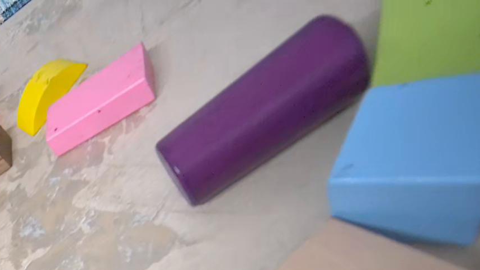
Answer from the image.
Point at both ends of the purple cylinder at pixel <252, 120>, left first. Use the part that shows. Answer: <170, 176> and <363, 45>
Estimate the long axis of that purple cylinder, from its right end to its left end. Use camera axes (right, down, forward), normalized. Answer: [-0.84, 0.50, -0.22]
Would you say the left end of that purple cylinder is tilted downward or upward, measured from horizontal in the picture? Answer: down
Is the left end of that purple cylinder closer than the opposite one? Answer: yes
